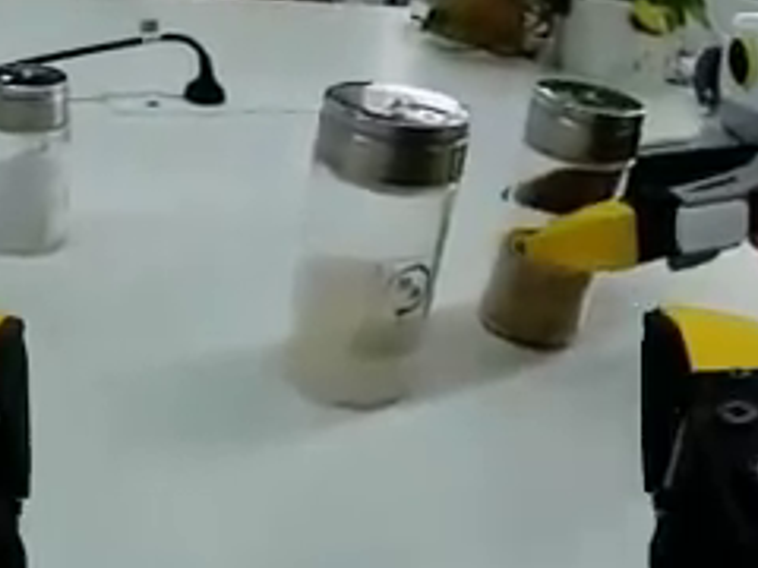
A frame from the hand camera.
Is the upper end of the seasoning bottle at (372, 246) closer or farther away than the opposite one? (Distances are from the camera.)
Closer
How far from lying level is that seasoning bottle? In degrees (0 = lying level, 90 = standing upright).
88°
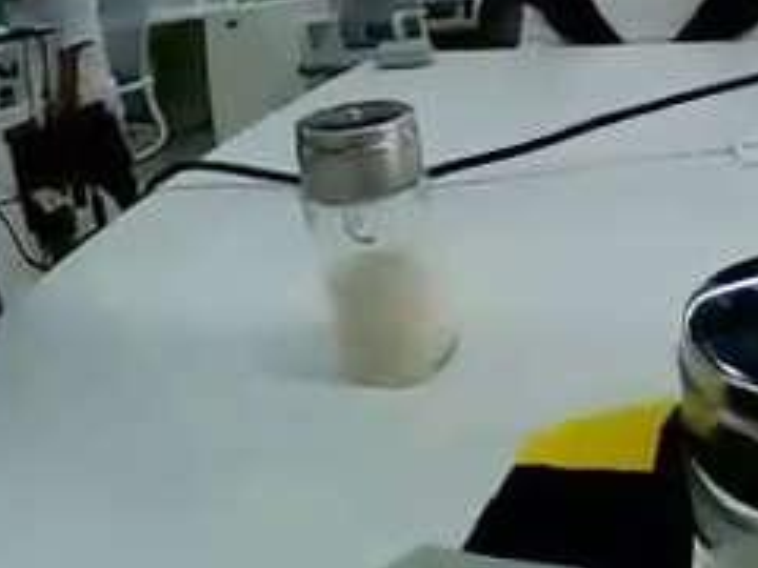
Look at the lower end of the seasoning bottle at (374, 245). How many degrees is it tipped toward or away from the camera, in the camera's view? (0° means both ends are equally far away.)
22° away from the camera
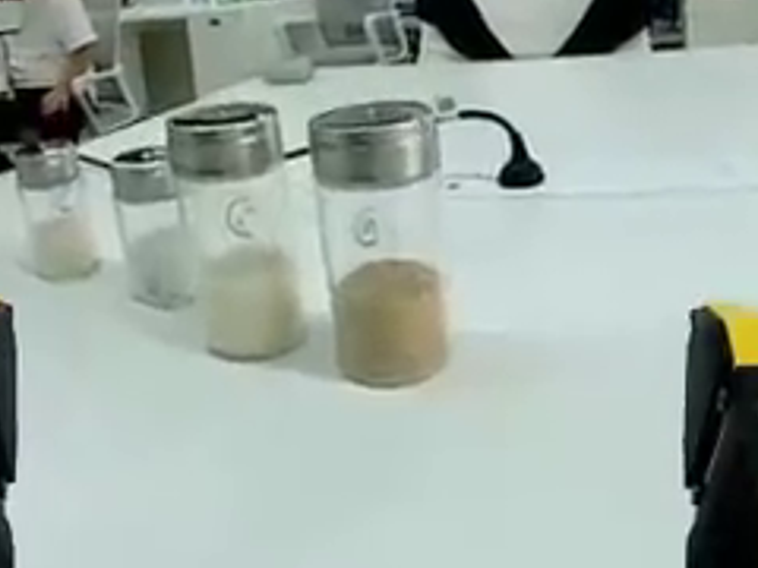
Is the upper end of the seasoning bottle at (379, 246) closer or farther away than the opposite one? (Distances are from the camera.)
Closer
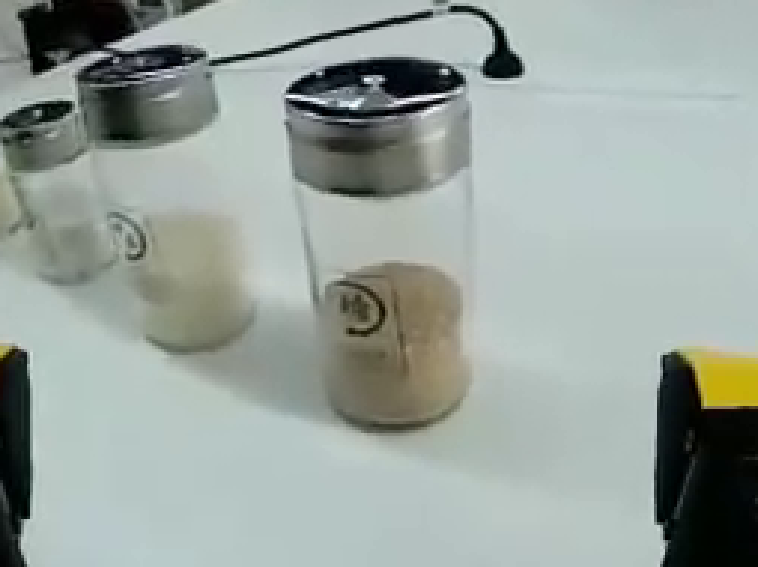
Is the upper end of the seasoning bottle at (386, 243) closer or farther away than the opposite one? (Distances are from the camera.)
Closer
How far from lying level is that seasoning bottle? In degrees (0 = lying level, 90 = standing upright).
87°
